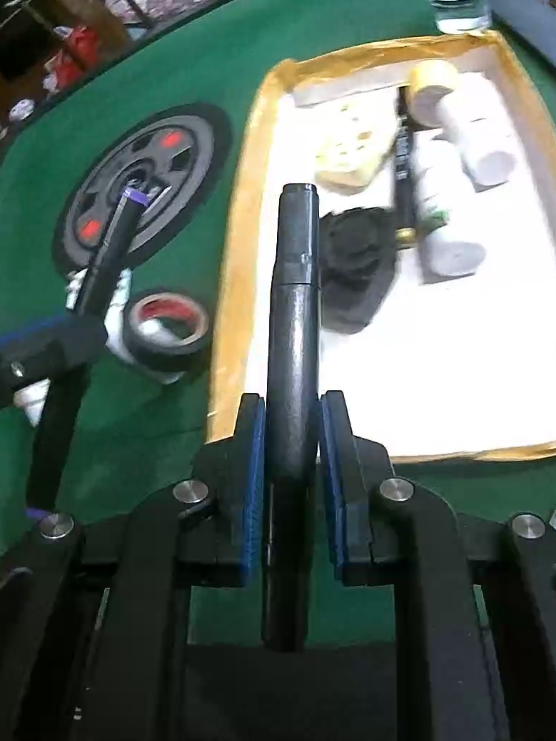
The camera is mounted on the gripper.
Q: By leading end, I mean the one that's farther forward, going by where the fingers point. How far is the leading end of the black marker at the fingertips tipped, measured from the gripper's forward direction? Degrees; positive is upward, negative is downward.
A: 56
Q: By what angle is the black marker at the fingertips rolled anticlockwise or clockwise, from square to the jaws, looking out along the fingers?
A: Clockwise by 3 degrees
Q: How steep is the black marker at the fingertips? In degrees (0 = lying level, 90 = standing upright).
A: 9 degrees
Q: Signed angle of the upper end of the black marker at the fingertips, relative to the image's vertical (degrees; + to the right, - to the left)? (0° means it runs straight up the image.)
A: 2
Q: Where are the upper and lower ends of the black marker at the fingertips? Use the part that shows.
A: (x=299, y=183) and (x=281, y=652)
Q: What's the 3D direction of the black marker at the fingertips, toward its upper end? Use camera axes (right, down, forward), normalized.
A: (0.04, -0.98, 0.17)
